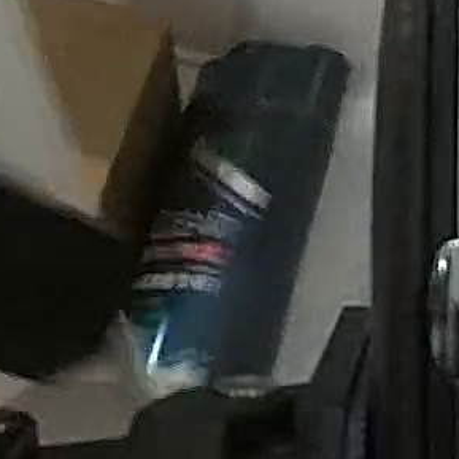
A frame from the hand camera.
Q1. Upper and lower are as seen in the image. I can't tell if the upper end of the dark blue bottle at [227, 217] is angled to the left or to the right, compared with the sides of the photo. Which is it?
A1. Right.

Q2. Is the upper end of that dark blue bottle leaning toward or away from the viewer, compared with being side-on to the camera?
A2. Away.

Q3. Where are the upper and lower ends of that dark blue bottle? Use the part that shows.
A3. [275, 31] and [183, 402]

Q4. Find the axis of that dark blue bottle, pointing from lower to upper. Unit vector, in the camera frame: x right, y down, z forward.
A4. [0.22, -0.88, 0.43]

